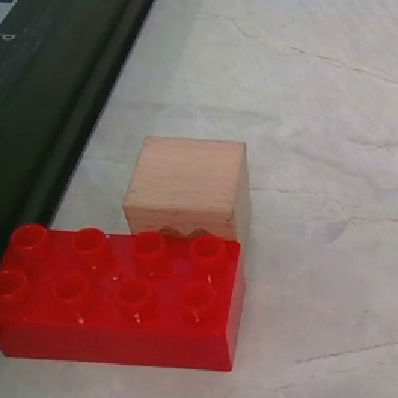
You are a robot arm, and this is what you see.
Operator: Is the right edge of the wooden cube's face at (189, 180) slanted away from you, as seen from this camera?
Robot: no
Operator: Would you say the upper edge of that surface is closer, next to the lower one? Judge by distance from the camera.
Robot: no
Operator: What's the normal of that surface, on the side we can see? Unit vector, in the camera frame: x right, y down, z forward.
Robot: x=-0.14, y=-0.69, z=-0.71
